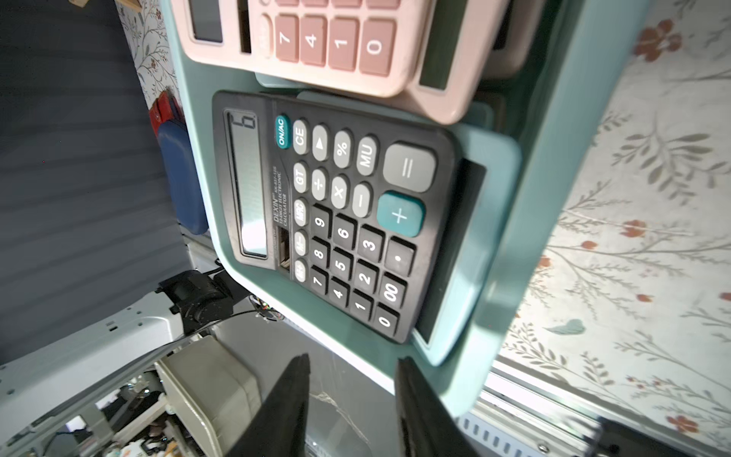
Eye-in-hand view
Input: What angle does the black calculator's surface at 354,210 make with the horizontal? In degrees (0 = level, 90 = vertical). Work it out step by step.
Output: Normal (right, down, forward): x=-0.53, y=0.34, z=-0.78
Up: x=-0.53, y=0.36, z=-0.76
Result: 2°
